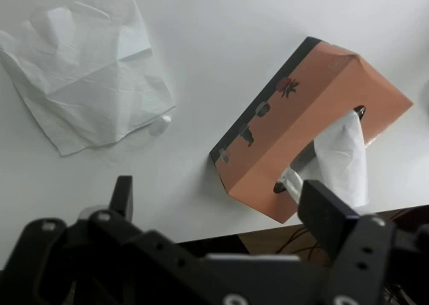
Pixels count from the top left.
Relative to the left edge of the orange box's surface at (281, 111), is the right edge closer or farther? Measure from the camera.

Closer.

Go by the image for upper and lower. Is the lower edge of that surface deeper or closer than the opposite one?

Closer.

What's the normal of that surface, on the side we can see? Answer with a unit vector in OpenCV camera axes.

x=-0.76, y=-0.46, z=-0.46

